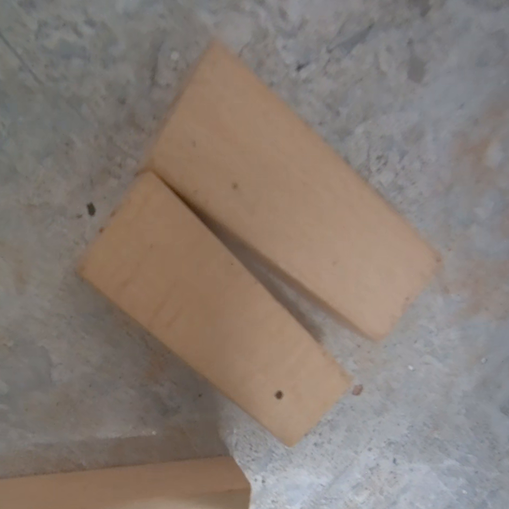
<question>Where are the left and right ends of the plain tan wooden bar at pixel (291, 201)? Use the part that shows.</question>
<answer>(174, 102) and (416, 309)</answer>
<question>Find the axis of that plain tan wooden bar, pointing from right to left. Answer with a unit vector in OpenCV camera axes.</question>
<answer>x=-0.71, y=-0.53, z=-0.46</answer>
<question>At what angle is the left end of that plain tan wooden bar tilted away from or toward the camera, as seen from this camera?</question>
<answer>toward by 31°</answer>
